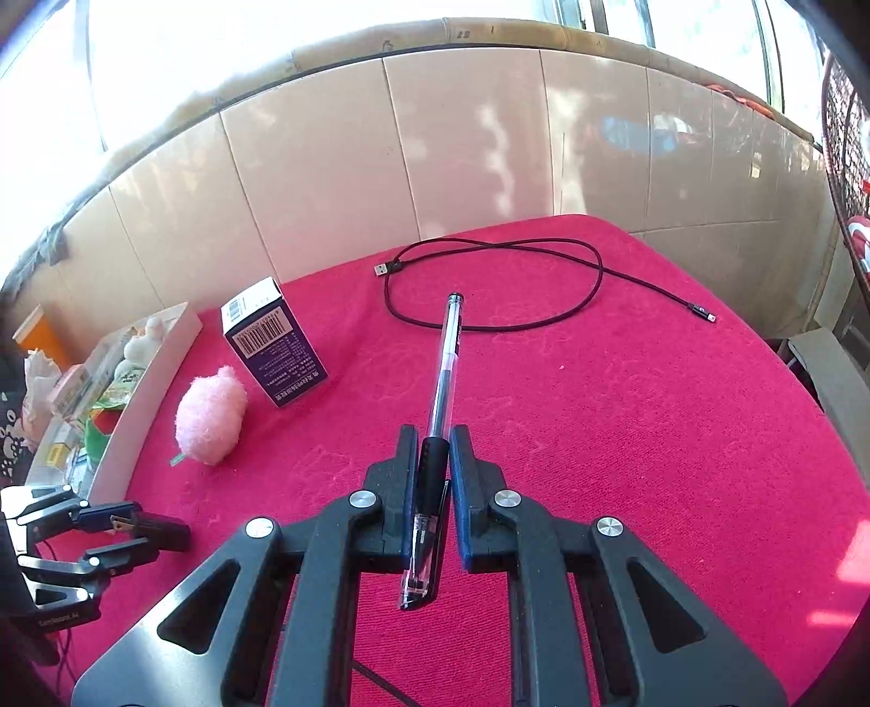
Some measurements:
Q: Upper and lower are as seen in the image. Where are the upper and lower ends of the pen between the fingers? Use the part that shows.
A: x=455, y=293 and x=413, y=611
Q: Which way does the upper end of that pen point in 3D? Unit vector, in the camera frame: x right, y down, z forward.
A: [0.12, -0.76, 0.64]
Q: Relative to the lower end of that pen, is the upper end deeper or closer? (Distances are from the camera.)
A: Deeper
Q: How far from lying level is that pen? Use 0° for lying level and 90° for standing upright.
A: 5°
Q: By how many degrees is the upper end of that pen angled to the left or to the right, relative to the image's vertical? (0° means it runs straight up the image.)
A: To the right by 8°
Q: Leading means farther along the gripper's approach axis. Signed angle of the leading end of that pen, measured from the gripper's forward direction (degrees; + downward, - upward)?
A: -35
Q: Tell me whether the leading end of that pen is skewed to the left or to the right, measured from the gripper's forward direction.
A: To the right
